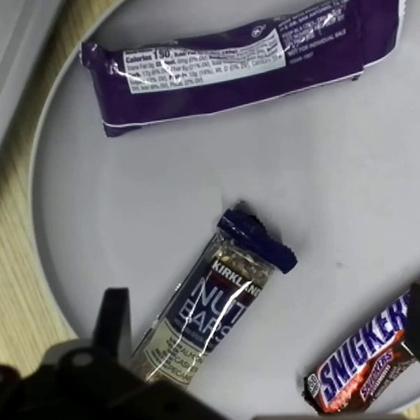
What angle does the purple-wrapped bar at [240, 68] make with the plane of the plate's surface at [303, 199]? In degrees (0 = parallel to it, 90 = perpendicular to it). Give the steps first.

Ends: right [406, 30]; left [91, 102]
Axis, left to right (right, down, forward): [0.98, -0.18, -0.06]
Other normal: [0.00, 0.25, -0.97]
Result: 0 degrees

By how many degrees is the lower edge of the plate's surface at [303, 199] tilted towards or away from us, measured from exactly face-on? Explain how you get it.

Normal (right, down, forward): [0.00, 0.25, -0.97]
Result: away from us by 13 degrees

